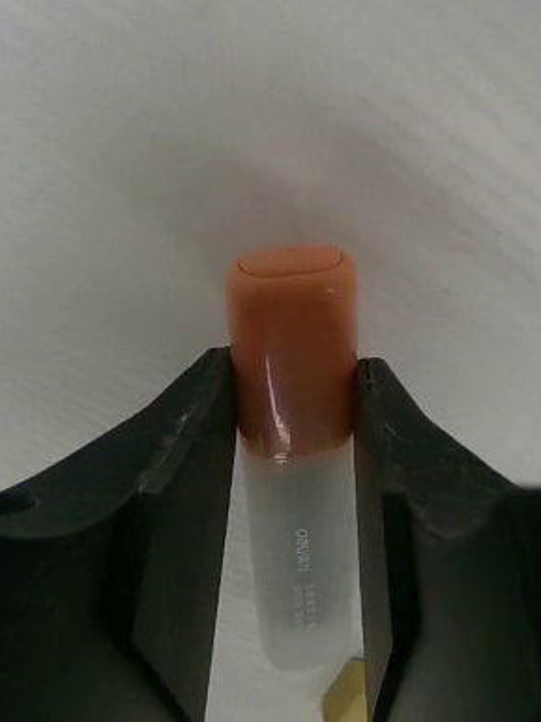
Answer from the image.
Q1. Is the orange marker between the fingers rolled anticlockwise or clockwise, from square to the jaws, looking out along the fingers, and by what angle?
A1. Anticlockwise by 1 degree

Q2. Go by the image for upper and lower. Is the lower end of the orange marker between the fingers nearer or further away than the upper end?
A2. Further away

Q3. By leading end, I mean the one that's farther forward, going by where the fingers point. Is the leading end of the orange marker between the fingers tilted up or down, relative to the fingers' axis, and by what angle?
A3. Up by 67 degrees

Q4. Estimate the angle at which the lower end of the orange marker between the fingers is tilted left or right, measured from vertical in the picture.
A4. Right by 2 degrees

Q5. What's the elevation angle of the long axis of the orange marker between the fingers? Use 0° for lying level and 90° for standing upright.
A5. 1 degree

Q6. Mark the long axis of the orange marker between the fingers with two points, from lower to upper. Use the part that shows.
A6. column 307, row 667 and column 289, row 246

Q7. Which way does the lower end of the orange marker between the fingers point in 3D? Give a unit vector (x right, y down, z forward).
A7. (0.05, 0.84, 0.55)

